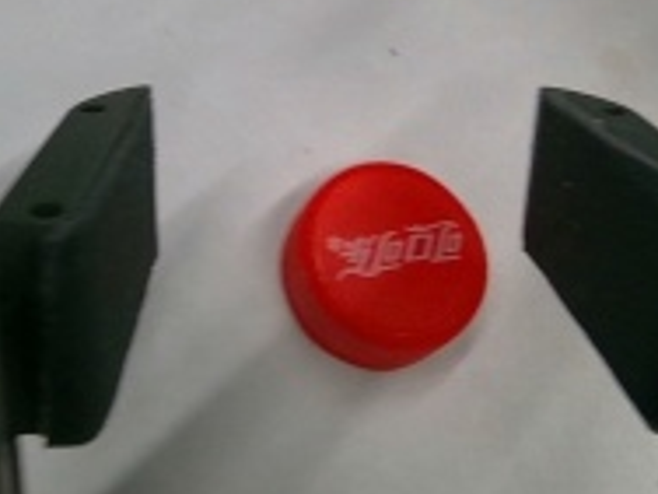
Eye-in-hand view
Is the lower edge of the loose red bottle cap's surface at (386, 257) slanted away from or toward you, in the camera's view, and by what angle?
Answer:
18 degrees toward
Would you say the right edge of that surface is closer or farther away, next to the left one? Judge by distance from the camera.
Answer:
farther away
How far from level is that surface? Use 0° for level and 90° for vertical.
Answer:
1 degree
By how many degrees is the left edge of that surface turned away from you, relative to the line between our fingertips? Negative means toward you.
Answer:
-14
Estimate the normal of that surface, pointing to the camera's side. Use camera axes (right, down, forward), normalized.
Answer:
[0.28, -0.29, -0.91]
